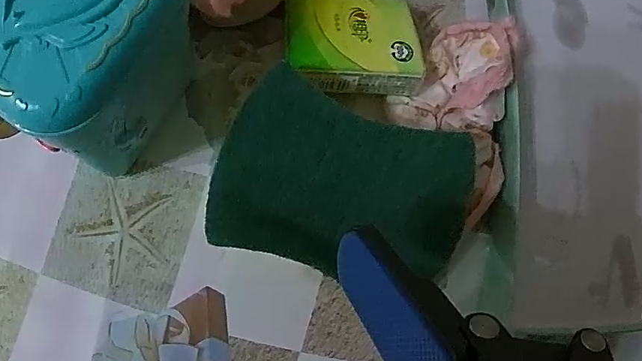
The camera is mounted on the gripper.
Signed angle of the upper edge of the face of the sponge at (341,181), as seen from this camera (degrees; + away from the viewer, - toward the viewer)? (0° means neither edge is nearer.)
-3
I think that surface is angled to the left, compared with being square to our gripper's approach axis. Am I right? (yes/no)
Yes
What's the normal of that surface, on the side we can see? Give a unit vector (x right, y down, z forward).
[-0.02, 0.05, -1.00]
